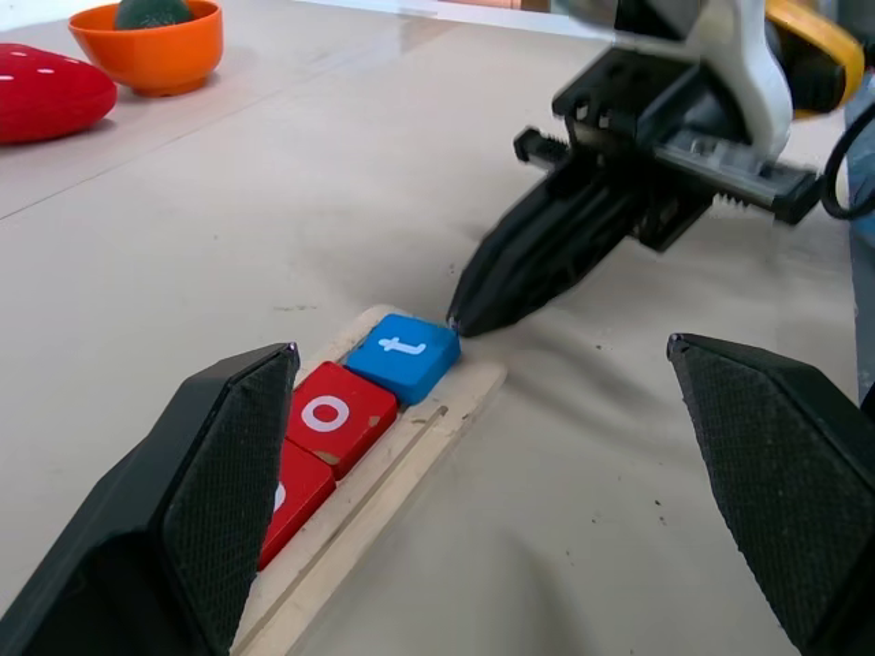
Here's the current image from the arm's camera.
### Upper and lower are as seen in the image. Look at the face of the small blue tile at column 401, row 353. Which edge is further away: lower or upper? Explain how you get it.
Normal (right, down, forward): x=-0.09, y=-0.75, z=-0.65
Result: Upper

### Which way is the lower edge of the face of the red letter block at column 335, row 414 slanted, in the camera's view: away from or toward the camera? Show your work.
Normal (right, down, forward): x=0.01, y=-0.76, z=-0.65
Result: Toward

